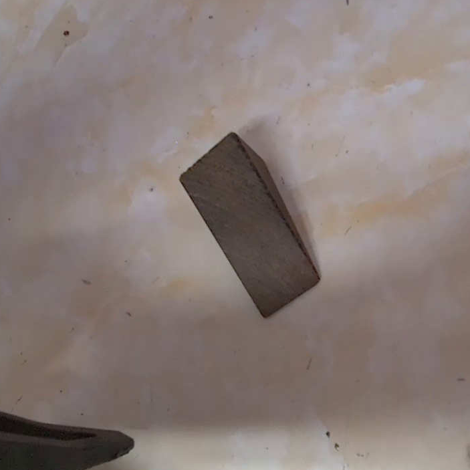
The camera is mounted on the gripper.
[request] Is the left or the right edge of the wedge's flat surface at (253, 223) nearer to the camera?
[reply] Right
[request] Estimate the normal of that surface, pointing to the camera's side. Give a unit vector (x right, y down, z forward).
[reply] x=-0.34, y=0.07, z=-0.94
